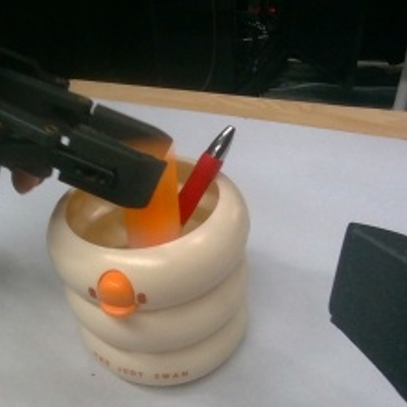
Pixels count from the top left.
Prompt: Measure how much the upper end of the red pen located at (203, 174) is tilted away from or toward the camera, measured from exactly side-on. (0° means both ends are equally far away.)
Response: 9° toward

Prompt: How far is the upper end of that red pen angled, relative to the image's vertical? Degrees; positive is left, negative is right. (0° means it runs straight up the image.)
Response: -31

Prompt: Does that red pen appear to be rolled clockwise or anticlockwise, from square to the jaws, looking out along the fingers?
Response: Clockwise

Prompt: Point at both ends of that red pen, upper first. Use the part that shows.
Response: (231, 126) and (175, 220)

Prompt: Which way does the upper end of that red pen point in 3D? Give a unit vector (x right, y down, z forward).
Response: (0.50, -0.84, -0.21)

